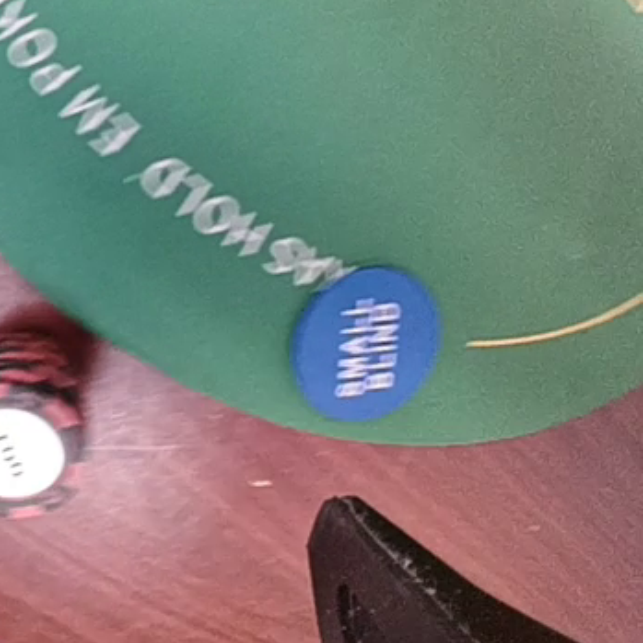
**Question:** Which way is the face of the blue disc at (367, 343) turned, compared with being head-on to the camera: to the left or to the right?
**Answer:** to the right

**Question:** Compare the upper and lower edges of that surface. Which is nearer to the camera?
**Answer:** the upper edge

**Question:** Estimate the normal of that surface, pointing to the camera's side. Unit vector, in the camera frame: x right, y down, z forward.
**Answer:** [0.32, 0.23, -0.92]

